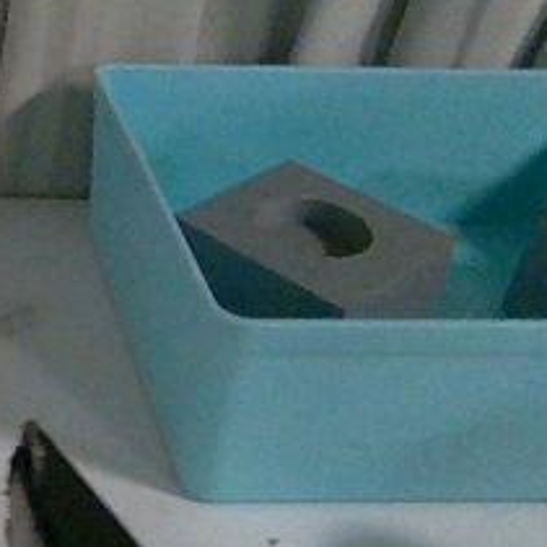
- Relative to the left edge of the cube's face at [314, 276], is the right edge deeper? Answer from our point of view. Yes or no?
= Yes
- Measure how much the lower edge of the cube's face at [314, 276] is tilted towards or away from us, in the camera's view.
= 54 degrees towards us
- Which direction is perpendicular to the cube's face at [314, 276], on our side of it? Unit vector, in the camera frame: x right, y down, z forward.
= [0.23, -0.78, -0.57]
